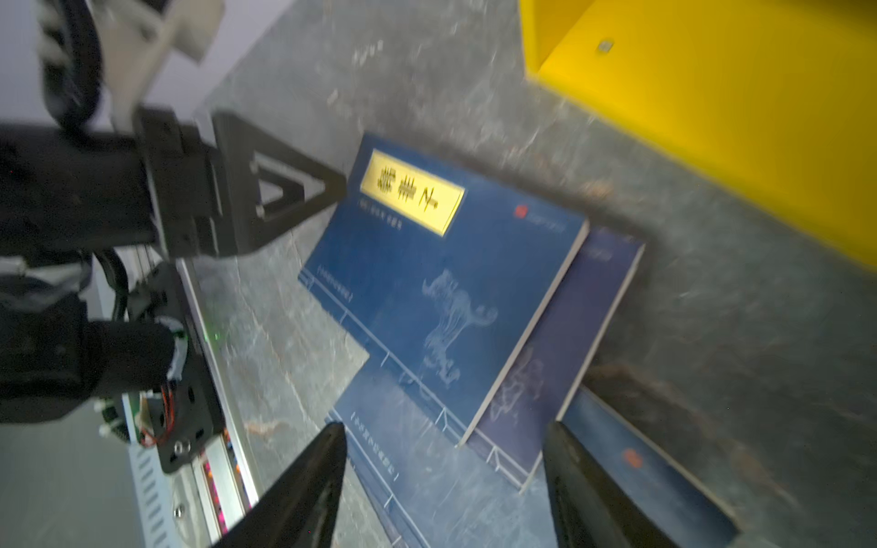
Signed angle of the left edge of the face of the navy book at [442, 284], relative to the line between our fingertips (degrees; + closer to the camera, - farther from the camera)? -27
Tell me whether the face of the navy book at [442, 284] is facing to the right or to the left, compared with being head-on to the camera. left
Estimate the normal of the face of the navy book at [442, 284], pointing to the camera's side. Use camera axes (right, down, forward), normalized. [-0.46, -0.27, -0.84]
